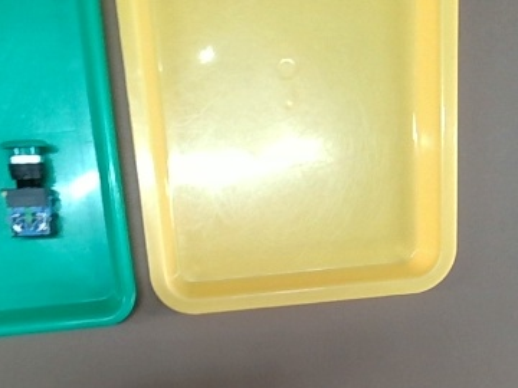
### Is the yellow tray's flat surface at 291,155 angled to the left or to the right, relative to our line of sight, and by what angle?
Right by 9°

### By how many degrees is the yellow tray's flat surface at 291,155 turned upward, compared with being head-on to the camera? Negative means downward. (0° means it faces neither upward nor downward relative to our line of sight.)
5

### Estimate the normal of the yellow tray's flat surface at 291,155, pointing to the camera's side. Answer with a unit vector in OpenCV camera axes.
(0.10, -0.03, -0.99)

